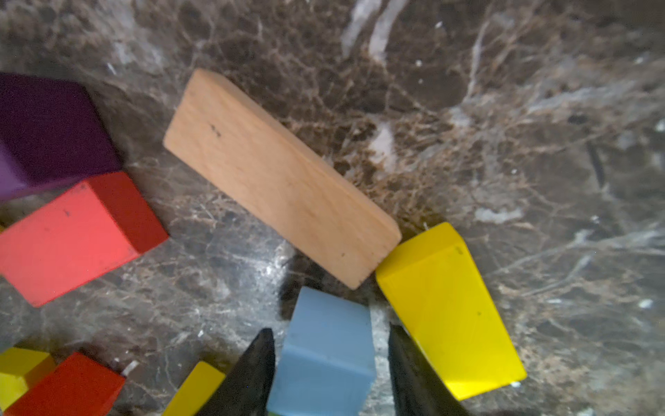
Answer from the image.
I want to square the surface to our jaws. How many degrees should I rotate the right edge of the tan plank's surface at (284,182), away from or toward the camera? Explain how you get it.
Normal (right, down, forward): [-0.08, 0.33, -0.94]
Line between the fingertips: [1.00, 0.01, 0.00]
Result: Turn it away from the camera by 5°
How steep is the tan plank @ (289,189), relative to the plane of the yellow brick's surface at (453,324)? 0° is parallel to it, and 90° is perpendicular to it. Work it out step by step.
Ends: right (382,265); left (175,97)
Axis, left to right (right, down, forward): [0.79, 0.60, 0.14]
Other normal: [-0.08, 0.32, -0.94]
Result: 0°
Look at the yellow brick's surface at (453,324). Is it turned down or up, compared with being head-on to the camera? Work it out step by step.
Normal (right, down, forward): [-0.08, 0.32, -0.94]
Result: Down
